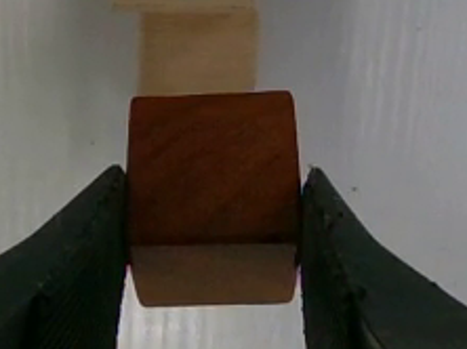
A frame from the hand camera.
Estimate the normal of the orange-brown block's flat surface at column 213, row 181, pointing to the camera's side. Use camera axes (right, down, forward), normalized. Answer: x=0.00, y=-0.30, z=-0.95
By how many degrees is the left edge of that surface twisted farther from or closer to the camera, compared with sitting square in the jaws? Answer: Closer to the camera by 1°
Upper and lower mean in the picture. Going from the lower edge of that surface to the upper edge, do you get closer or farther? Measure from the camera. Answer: Farther
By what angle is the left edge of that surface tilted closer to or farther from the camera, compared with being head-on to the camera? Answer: Farther from the camera by 1°
